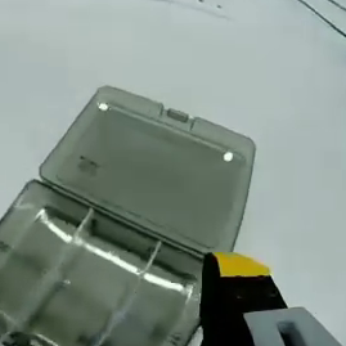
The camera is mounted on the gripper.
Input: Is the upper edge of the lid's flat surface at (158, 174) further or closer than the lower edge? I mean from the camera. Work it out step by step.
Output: Normal (right, down, forward): (0.21, -0.47, -0.86)
Result: further
